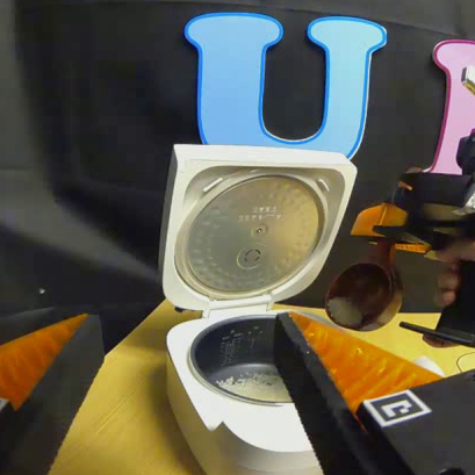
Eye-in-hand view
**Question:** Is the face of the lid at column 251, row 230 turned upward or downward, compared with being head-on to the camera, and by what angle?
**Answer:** Down by 37 deg

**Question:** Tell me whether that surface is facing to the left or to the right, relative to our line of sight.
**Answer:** Right

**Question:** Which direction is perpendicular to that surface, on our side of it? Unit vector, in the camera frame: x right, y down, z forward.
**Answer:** x=0.38, y=0.56, z=-0.74

